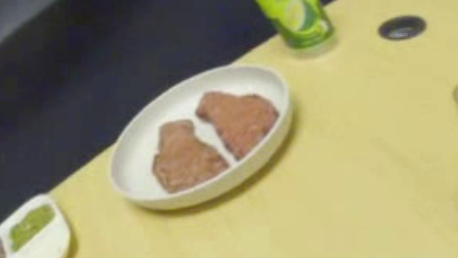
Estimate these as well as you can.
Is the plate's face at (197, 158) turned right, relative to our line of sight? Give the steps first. Normal (right, down, forward): (-0.50, -0.66, -0.55)
Result: No
